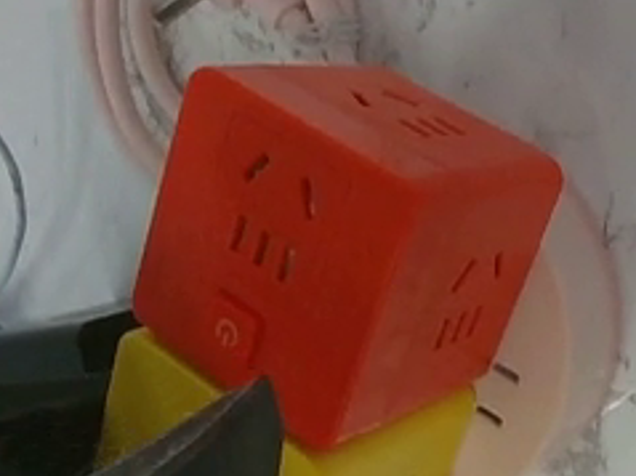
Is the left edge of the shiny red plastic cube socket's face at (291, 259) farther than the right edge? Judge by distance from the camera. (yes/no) yes
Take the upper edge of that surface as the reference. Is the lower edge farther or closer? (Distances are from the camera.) farther
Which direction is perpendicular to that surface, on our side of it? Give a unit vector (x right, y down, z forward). x=-0.63, y=0.11, z=-0.77
